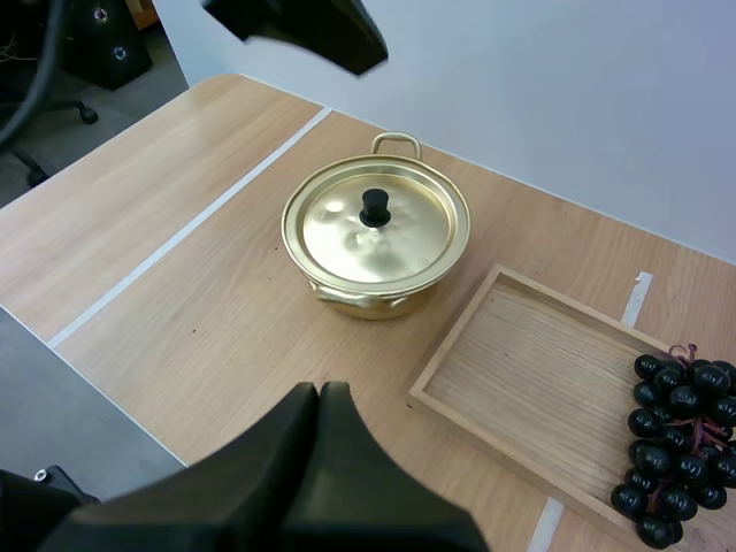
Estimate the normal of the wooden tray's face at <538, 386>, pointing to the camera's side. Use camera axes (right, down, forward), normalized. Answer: [-0.05, -0.59, -0.81]
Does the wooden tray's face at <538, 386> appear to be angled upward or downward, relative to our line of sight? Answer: upward
